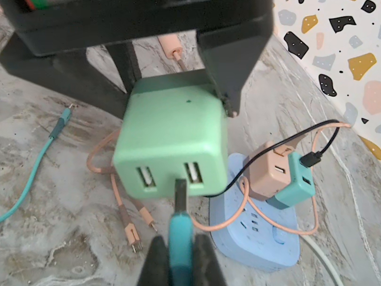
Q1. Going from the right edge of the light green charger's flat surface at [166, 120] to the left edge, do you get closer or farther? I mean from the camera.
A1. farther

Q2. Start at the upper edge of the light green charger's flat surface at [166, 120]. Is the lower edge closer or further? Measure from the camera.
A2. closer

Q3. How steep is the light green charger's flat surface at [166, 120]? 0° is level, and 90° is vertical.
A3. 45°

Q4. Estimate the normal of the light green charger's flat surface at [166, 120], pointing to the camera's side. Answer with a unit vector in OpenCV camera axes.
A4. x=-0.20, y=-0.67, z=-0.71

